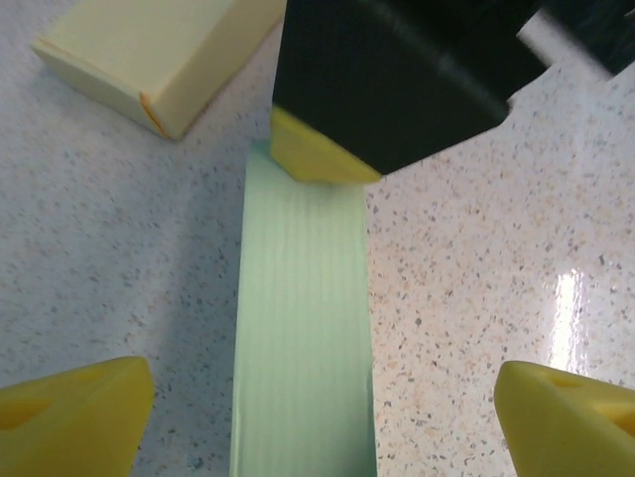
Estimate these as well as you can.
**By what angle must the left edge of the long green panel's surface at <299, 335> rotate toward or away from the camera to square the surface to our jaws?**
turn it 1° away from the camera

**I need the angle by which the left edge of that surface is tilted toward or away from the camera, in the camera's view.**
2° away from the camera

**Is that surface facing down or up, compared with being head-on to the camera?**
up

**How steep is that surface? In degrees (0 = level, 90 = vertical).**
5°

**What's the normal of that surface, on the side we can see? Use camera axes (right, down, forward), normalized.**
(0.00, -0.39, -0.92)

